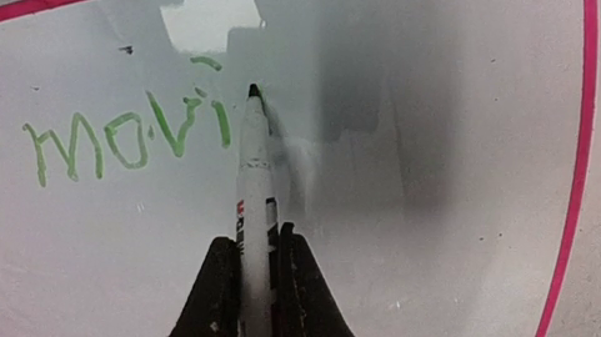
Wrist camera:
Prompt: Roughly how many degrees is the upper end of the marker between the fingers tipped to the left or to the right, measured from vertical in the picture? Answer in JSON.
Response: {"direction": "left", "degrees": 2}

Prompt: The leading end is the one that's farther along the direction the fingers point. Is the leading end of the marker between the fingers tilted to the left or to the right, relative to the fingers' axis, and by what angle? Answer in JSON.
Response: {"direction": "left", "degrees": 1}

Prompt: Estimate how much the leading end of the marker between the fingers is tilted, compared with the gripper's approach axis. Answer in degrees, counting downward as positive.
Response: 5

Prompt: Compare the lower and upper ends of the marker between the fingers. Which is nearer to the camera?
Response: lower

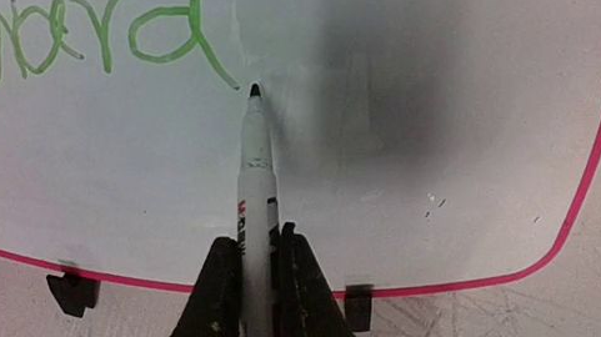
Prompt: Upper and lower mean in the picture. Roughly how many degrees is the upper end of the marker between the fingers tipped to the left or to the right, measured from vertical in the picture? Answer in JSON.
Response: {"direction": "left", "degrees": 2}

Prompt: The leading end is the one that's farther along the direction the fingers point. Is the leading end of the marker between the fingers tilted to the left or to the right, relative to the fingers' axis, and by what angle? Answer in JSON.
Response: {"direction": "left", "degrees": 1}

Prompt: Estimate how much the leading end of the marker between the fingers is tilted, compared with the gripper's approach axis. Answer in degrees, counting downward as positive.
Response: -2

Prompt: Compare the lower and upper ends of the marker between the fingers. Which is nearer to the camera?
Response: lower

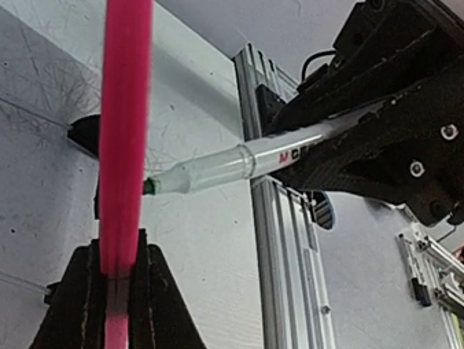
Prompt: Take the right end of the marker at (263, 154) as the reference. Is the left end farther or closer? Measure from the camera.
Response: closer

